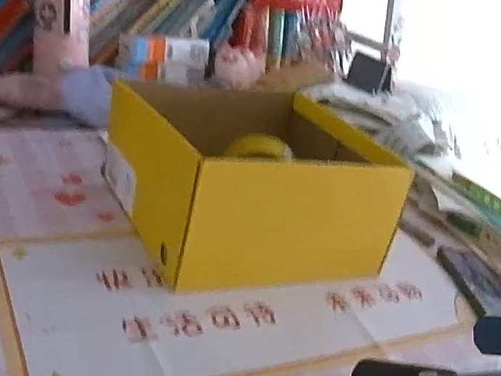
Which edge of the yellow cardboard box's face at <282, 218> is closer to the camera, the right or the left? left
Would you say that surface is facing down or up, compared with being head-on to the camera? down
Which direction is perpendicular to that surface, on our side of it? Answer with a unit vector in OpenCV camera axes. [0.47, 0.47, -0.75]
